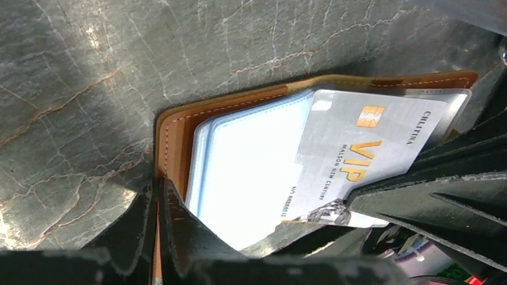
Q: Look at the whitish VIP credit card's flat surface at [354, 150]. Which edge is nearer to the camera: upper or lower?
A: Upper
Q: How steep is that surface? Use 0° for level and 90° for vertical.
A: 34°
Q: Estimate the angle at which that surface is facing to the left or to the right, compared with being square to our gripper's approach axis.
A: Left by 8°
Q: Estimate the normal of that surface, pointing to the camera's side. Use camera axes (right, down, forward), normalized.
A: x=0.05, y=0.65, z=-0.76
